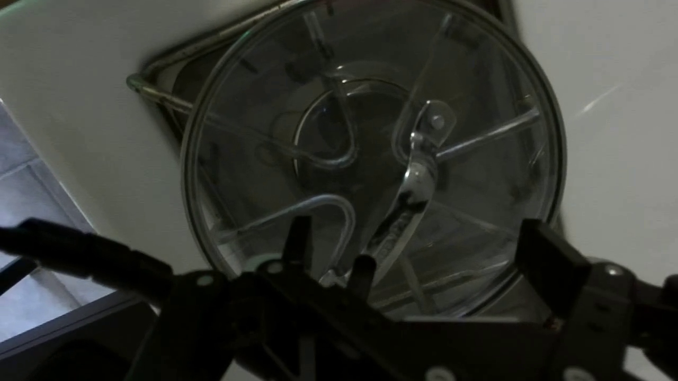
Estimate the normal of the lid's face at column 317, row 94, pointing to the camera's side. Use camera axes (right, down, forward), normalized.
(0.04, 0.33, -0.94)

